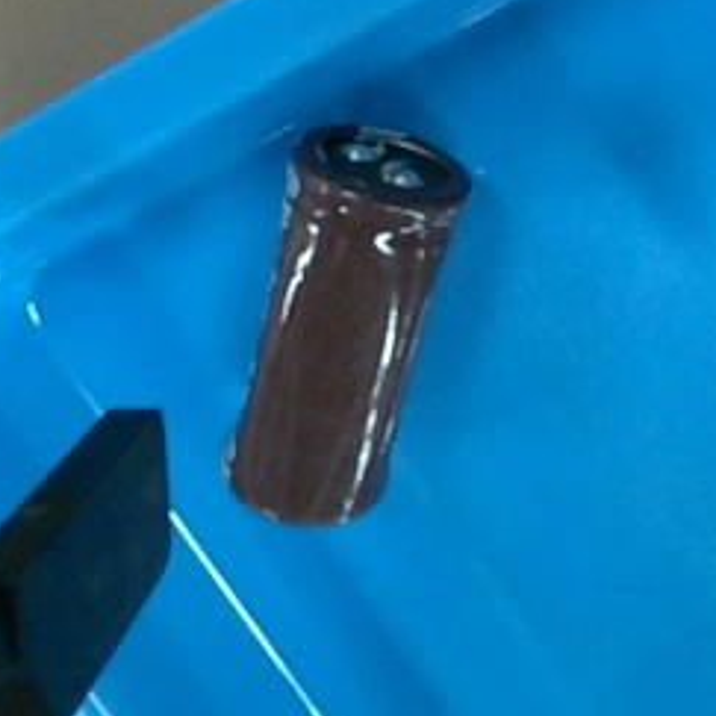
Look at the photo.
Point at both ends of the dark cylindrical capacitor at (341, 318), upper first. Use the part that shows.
(385, 130) and (293, 522)
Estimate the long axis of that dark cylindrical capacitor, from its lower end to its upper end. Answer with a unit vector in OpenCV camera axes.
x=0.19, y=-0.85, z=-0.50
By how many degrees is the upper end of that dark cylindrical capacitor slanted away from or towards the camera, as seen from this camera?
Towards by 29 degrees
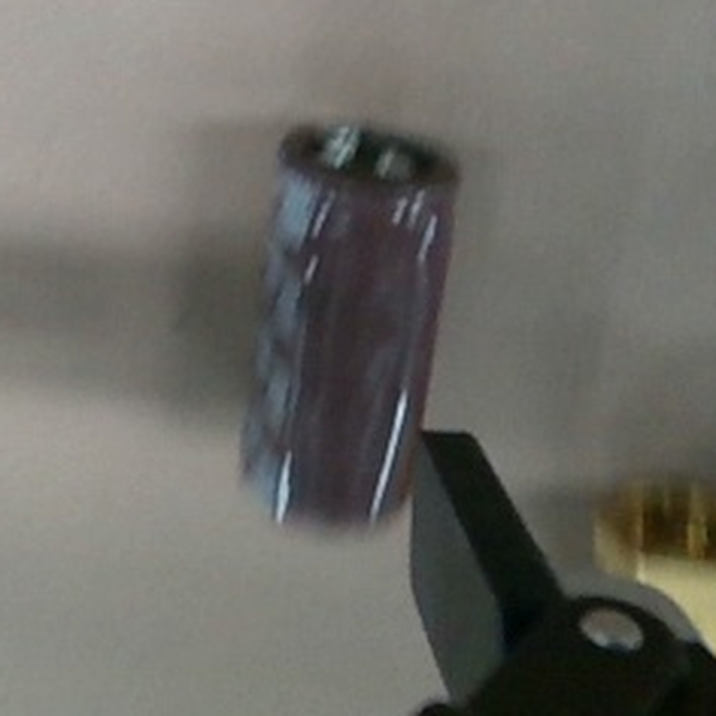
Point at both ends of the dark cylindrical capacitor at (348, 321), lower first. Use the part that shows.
(323, 528) and (370, 127)
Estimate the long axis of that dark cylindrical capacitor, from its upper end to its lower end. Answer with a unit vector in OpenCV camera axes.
x=-0.13, y=0.90, z=0.41
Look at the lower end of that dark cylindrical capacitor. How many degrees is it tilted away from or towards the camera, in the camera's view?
Away by 24 degrees
